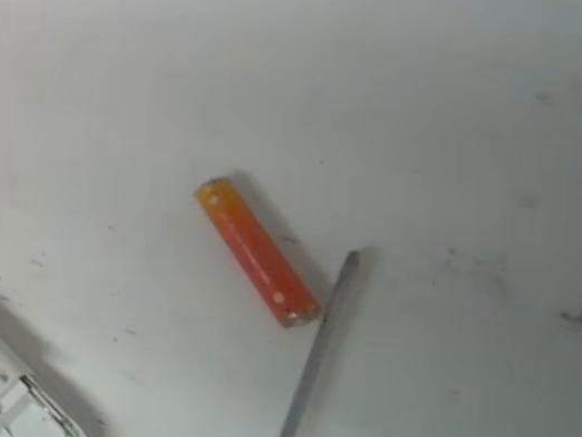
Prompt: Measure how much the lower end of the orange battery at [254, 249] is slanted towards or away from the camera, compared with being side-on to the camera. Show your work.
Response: Ends: lower [303, 323]; upper [208, 181]
Axis, upper to lower (right, down, forward): (0.48, 0.82, -0.31)
Result: 17° towards the camera

